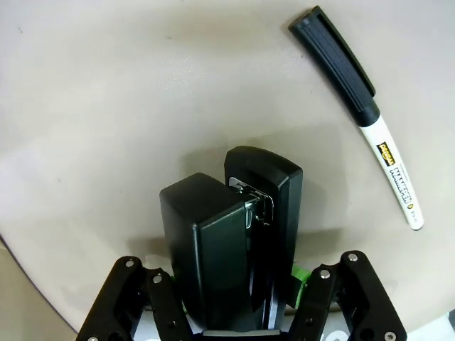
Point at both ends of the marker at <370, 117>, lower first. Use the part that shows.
<416, 230> and <304, 14>

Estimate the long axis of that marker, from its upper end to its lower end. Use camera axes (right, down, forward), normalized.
(0.66, 0.63, 0.40)

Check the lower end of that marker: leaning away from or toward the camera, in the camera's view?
away

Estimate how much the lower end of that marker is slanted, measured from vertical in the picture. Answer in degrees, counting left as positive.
-27

